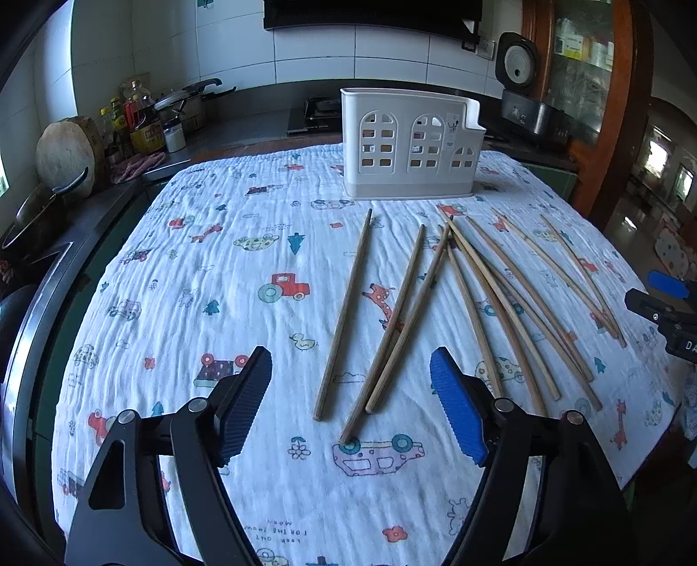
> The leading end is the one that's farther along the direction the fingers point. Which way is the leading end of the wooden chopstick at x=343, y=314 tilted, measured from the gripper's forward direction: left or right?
Right
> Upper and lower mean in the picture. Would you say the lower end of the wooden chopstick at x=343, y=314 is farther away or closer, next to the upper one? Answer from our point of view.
Closer
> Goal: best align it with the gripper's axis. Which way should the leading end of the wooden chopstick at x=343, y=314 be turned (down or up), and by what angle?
Turn it down by 31°
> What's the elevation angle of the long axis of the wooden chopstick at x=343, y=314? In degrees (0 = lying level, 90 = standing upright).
0°
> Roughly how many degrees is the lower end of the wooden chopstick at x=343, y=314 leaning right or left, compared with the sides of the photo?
Left by 15°
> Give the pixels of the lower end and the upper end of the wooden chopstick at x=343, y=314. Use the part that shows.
x=315, y=420 and x=371, y=208
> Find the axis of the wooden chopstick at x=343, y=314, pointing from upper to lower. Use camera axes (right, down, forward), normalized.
[-0.20, 0.72, -0.67]
